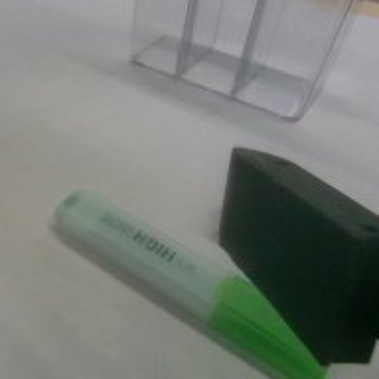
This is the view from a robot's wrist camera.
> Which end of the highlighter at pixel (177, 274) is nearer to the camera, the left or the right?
right
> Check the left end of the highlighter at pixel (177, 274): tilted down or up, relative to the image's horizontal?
up
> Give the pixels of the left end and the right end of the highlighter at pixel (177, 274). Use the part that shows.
(62, 200) and (327, 372)
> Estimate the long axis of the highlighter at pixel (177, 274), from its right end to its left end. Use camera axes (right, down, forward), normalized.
(-0.86, -0.46, 0.21)
